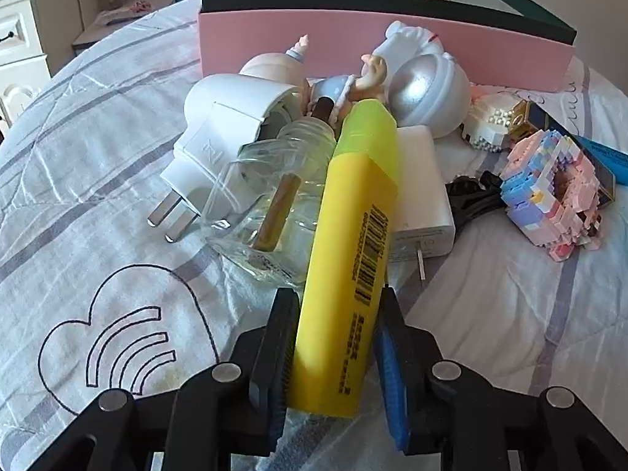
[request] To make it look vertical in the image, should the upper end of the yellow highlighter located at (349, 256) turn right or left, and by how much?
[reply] turn it 9° left
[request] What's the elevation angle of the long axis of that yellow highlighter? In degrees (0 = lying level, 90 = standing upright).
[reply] 17°
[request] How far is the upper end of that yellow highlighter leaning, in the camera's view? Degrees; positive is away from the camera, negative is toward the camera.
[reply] 23
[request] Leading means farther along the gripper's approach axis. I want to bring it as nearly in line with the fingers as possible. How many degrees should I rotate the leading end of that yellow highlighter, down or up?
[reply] turn it 48° down
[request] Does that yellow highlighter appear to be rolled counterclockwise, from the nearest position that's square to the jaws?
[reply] no
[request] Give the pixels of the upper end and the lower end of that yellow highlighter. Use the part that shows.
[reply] (374, 96) and (321, 416)
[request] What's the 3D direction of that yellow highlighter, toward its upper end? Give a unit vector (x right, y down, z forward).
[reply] x=0.19, y=-0.91, z=0.36
